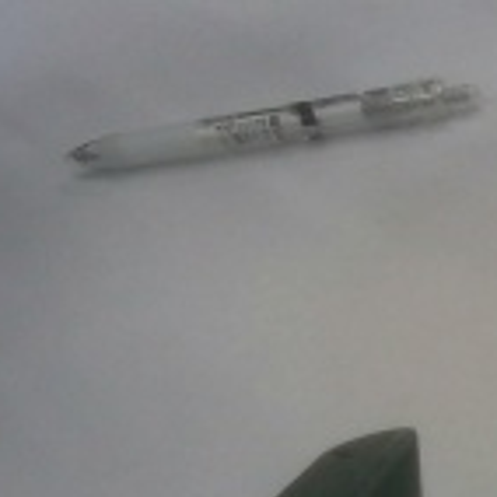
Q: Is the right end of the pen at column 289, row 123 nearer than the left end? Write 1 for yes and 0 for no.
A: 1
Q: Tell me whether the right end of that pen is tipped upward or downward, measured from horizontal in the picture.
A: upward
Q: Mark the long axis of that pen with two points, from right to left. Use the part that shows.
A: column 477, row 92 and column 73, row 159
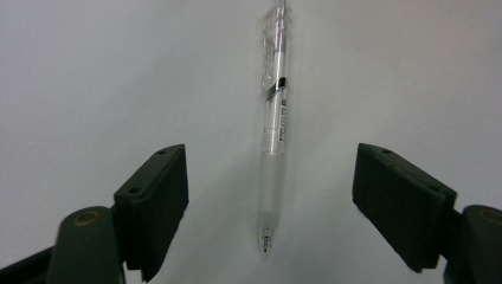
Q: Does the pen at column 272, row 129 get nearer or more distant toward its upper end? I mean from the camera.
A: more distant
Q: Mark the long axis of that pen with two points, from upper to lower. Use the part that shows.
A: column 277, row 0 and column 267, row 252
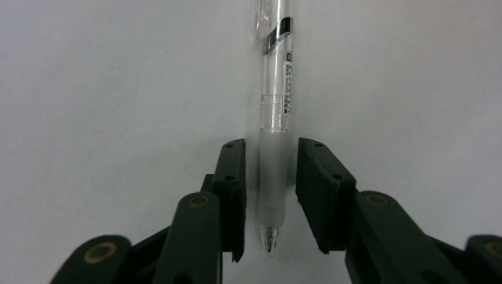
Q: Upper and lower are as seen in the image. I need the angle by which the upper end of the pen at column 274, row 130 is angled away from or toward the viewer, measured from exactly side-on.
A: 5° toward the viewer
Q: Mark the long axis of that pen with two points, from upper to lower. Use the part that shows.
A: column 279, row 0 and column 269, row 256
